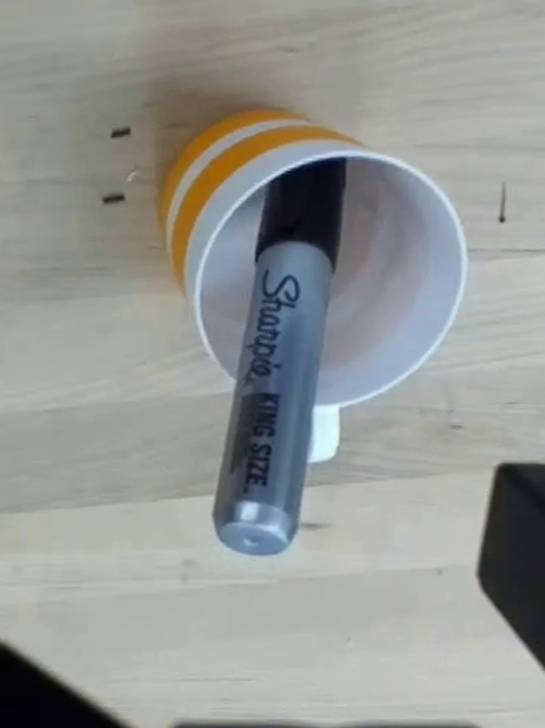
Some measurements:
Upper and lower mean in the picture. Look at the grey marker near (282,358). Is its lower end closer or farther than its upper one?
Closer.
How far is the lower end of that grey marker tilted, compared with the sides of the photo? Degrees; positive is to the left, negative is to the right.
9
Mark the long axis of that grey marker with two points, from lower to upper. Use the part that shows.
(251,554) and (315,157)
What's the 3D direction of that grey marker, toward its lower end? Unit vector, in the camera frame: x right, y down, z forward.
[-0.13, 0.81, -0.57]
